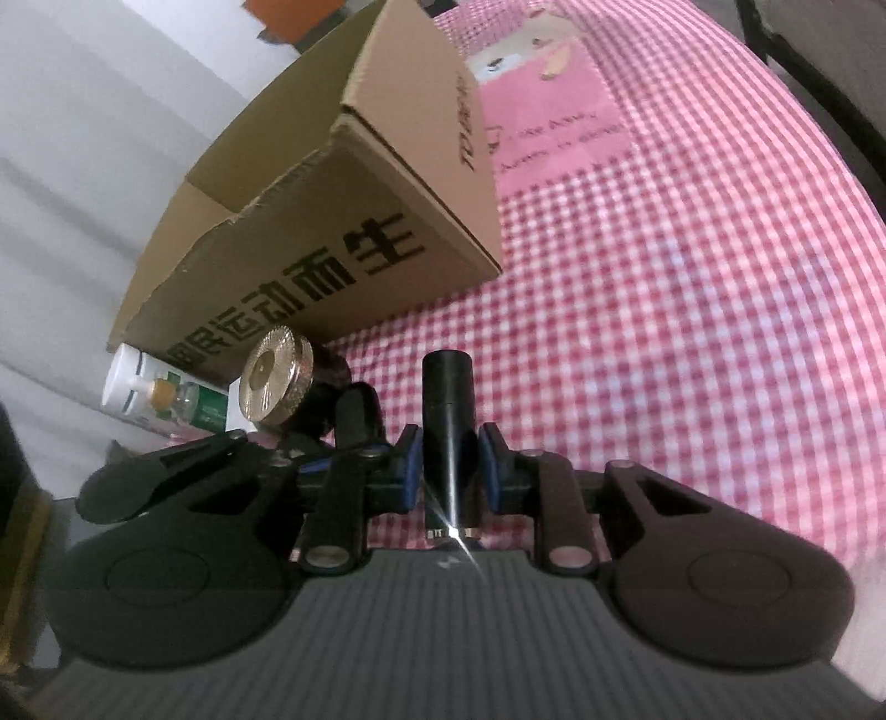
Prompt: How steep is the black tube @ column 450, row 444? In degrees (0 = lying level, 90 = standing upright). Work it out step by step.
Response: Ends: lower column 454, row 538; upper column 446, row 350
Axis, upper to lower (right, down, forward): (0.03, 0.82, -0.57)
Up: (-0.57, -0.35, -0.75)
Result: 7°

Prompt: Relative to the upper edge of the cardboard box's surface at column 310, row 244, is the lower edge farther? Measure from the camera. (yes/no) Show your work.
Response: Normal (right, down, forward): (0.03, 0.92, -0.40)
Result: yes

